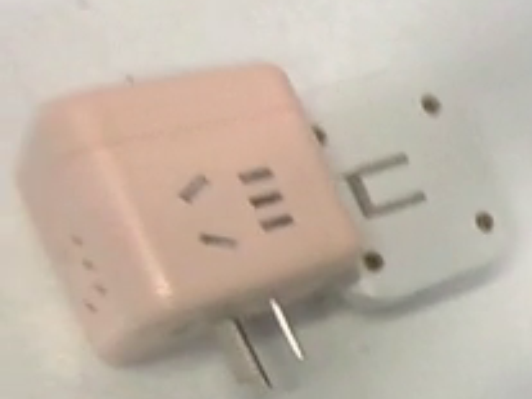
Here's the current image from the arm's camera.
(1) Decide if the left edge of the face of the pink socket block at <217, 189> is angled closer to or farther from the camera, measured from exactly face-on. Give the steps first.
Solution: Normal (right, down, forward): x=0.26, y=-0.31, z=-0.92
Result: Closer.
